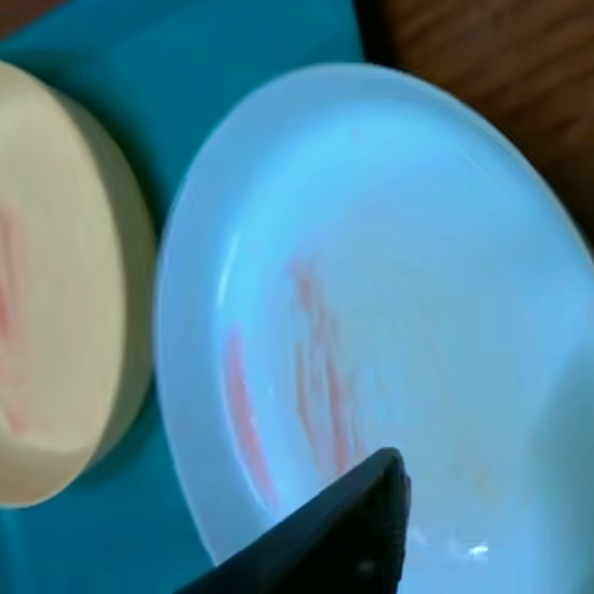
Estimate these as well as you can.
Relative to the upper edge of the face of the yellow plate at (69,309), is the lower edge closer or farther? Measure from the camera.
farther
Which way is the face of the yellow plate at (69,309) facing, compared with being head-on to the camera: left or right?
left
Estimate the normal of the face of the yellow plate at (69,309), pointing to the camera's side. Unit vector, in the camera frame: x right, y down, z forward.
[-0.71, 0.11, -0.69]
